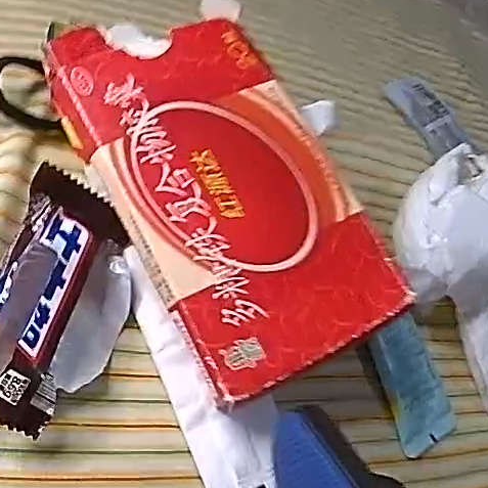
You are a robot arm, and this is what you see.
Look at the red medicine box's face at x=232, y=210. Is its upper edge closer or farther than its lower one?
Farther.

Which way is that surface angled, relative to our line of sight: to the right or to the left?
Right.

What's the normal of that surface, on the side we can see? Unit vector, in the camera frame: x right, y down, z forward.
[0.22, -0.34, -0.91]

